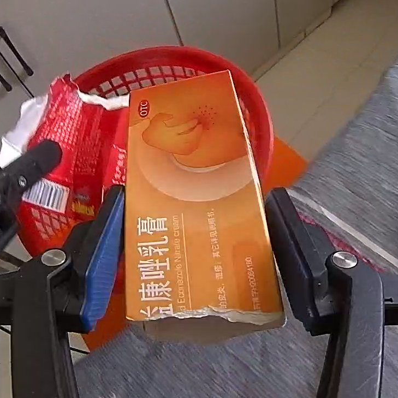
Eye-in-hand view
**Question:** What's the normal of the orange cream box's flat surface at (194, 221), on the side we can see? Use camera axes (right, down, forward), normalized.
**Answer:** x=-0.10, y=-0.48, z=-0.87

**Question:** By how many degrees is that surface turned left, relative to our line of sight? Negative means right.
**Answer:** 7

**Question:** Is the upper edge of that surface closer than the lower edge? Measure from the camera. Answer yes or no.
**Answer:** No

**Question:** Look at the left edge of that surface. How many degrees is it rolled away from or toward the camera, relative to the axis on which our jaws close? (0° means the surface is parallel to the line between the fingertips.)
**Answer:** 6 degrees away from the camera

